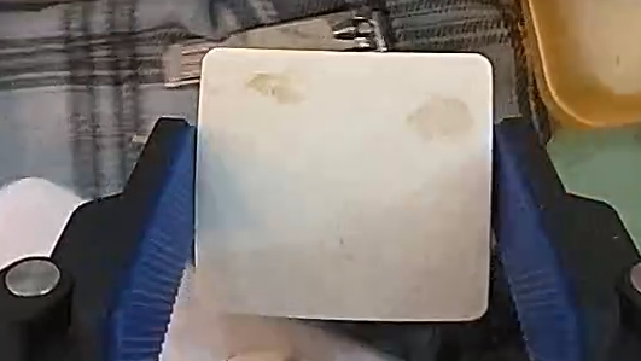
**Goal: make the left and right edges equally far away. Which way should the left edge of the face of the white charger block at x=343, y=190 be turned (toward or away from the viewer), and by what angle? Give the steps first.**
Normal (right, down, forward): [-0.10, 0.04, -0.99]
Result: turn it toward the viewer by 4 degrees

